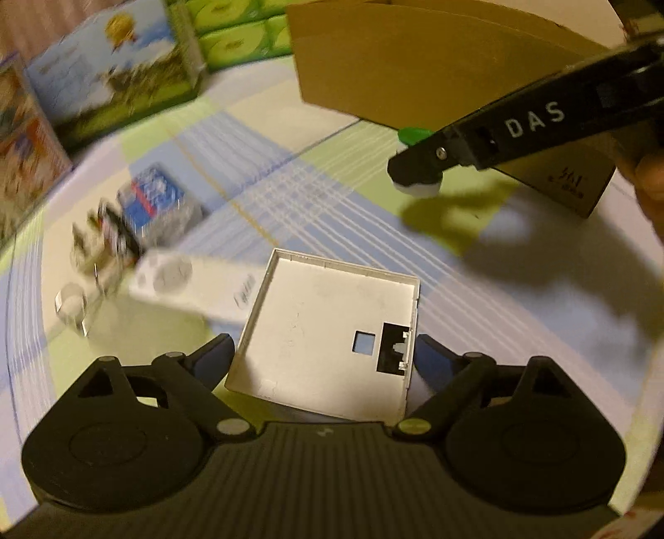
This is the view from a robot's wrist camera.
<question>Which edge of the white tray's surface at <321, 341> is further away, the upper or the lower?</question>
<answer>upper</answer>
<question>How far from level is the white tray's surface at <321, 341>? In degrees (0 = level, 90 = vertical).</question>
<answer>5 degrees</answer>
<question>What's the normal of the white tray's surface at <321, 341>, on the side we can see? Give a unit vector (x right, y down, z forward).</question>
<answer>(0.00, -0.53, -0.85)</answer>
